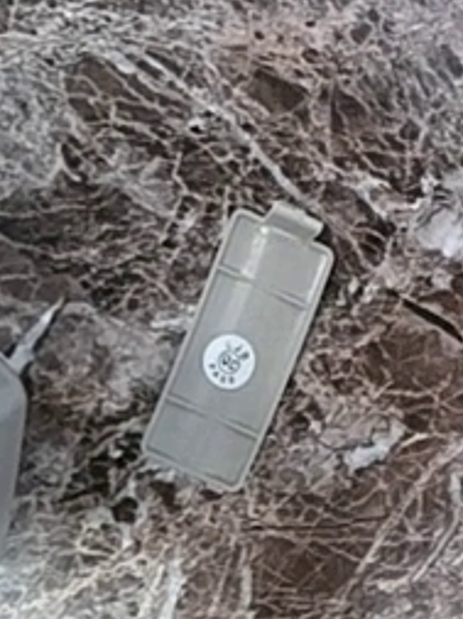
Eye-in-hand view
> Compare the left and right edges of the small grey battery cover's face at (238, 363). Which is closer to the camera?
The left edge.
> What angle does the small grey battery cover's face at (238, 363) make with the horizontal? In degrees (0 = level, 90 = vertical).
2 deg.
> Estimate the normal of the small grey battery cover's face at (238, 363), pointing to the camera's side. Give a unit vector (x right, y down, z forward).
[0.16, -0.02, -0.99]
